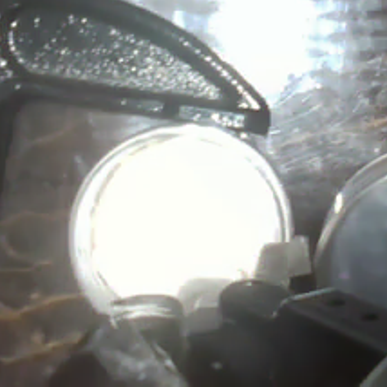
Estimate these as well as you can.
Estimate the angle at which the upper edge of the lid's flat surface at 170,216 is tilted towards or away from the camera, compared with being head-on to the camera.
0°
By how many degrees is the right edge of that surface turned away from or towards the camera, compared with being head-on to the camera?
Towards the camera by 6°
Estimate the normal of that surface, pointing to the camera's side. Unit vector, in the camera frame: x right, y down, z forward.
(-0.07, -0.03, -1.00)
